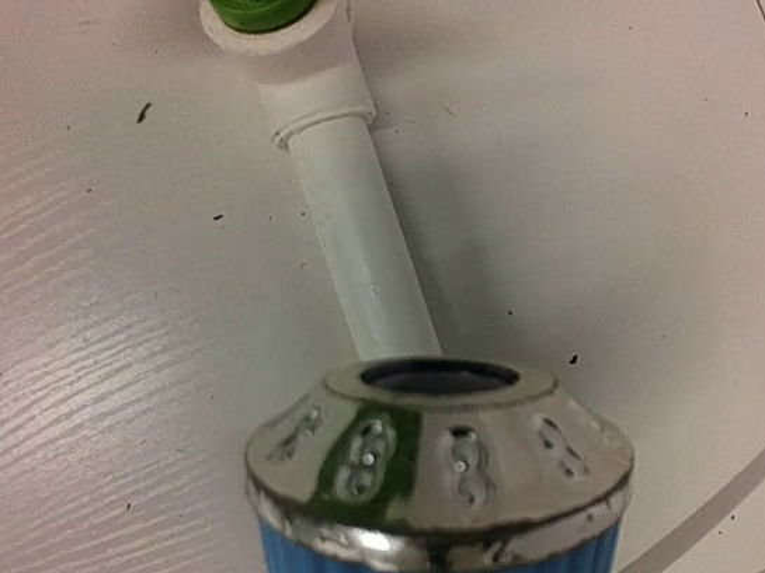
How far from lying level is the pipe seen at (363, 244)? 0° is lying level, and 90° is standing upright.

1°.

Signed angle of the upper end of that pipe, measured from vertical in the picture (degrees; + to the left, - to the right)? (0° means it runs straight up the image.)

18

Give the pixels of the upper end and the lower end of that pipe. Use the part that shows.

(326, 121) and (403, 365)

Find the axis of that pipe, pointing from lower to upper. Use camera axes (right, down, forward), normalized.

(-0.31, -0.95, -0.08)

